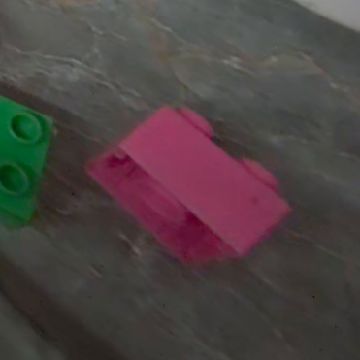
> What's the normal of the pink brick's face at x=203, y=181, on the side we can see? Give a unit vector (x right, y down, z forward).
x=0.37, y=-0.22, z=-0.90
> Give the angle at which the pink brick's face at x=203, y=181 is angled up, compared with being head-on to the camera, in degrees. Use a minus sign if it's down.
14
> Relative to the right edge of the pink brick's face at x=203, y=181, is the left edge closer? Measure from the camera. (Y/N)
Y
